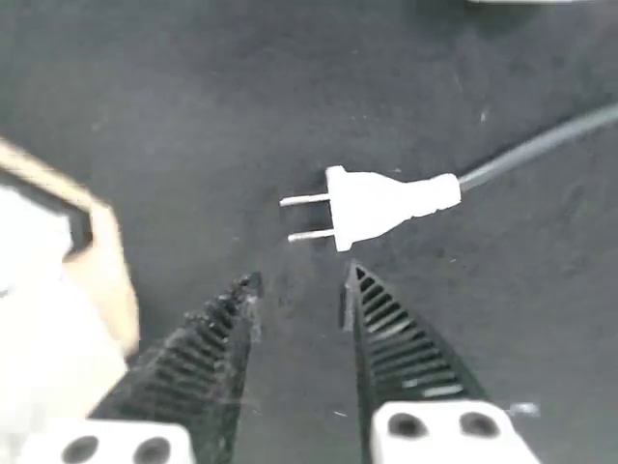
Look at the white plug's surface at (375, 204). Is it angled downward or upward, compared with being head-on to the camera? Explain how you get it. Normal (right, down, forward): [0.17, 0.36, -0.92]
Result: down
